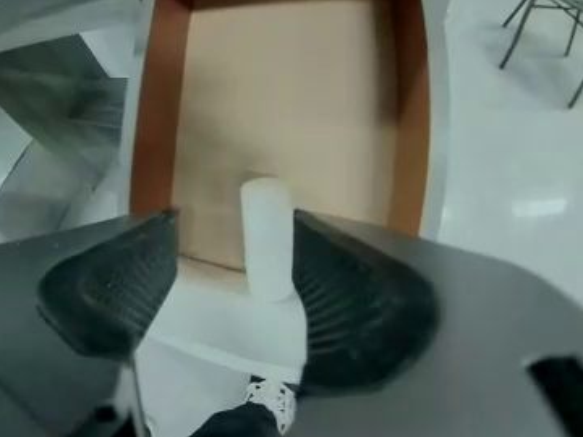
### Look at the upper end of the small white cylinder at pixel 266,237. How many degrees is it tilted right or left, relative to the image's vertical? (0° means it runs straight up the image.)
Left by 4 degrees

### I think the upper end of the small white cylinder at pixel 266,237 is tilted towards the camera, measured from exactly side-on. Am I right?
Yes

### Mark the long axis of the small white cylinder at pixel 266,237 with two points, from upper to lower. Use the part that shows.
262,178 and 271,301

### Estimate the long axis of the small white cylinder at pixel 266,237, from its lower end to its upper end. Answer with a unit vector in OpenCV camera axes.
x=-0.07, y=-0.96, z=-0.28

